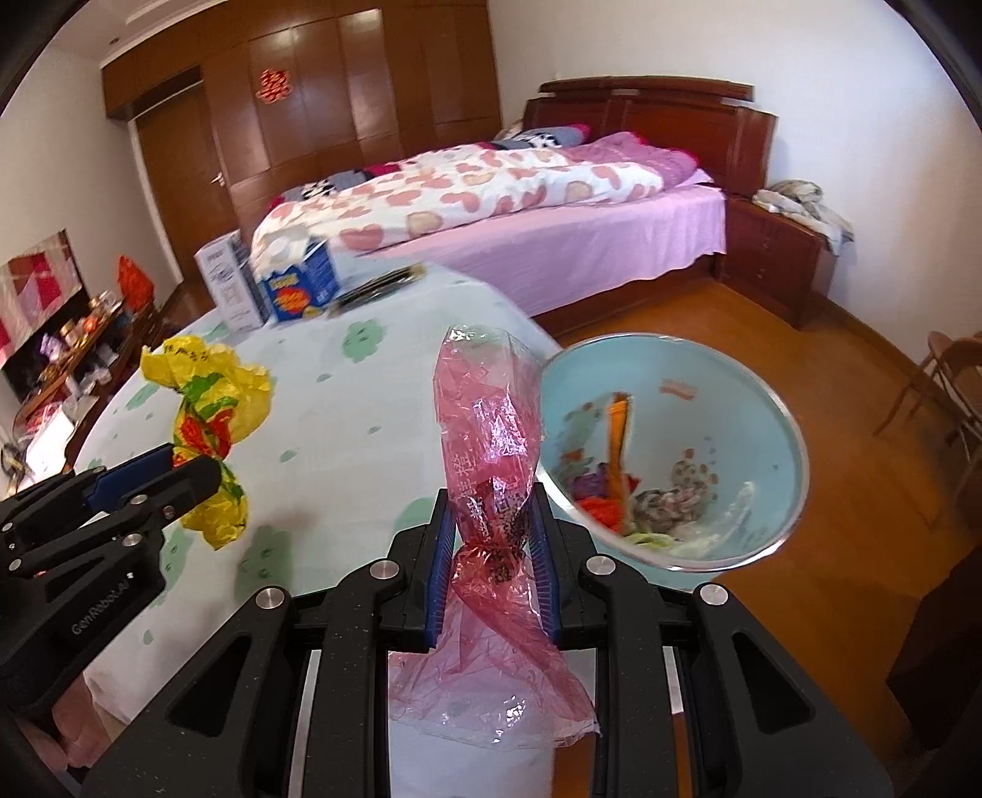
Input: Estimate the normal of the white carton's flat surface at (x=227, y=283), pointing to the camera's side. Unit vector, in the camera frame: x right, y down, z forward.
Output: [0.17, 0.65, -0.74]
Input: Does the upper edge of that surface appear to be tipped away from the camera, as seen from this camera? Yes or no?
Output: No
